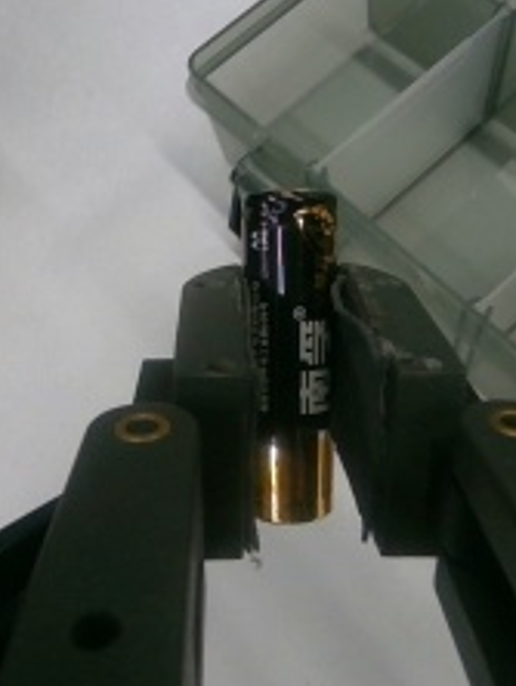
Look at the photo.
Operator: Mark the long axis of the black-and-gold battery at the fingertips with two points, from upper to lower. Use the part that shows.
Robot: (290, 191) and (300, 520)
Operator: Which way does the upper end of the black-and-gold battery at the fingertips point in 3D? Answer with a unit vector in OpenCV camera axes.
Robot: x=-0.04, y=-0.99, z=-0.14
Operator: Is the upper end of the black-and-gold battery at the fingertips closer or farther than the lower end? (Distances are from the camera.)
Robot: closer
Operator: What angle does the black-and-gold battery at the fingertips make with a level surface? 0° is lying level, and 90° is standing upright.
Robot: 28°
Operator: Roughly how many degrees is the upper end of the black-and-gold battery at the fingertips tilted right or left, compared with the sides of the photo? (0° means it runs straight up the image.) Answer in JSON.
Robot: {"direction": "left", "degrees": 2}
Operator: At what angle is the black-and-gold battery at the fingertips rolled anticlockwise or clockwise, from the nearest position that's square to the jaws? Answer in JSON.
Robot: {"direction": "anticlockwise", "degrees": 3}
